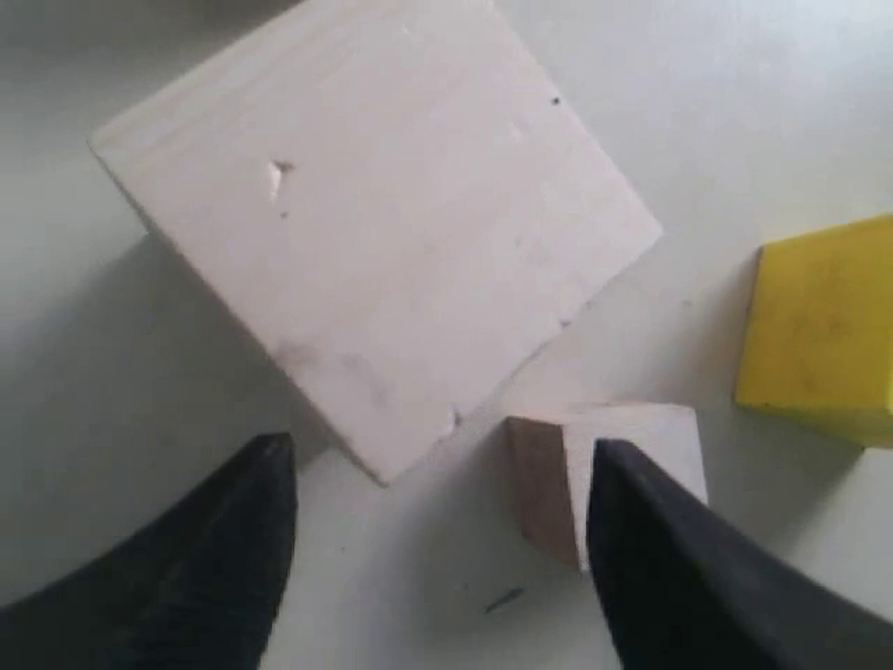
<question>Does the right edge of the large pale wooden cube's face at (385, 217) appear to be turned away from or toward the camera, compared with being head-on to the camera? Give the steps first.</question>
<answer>Normal (right, down, forward): (0.30, -0.08, -0.95)
Result: Away</answer>
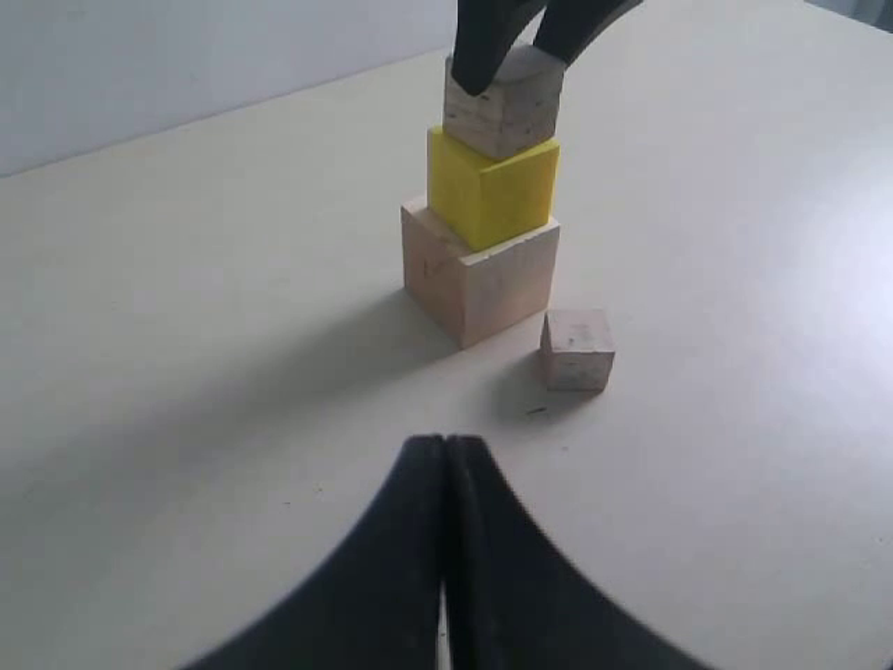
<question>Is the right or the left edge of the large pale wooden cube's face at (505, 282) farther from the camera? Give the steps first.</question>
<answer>Normal (right, down, forward): (0.57, 0.60, -0.56)
Result: Right</answer>
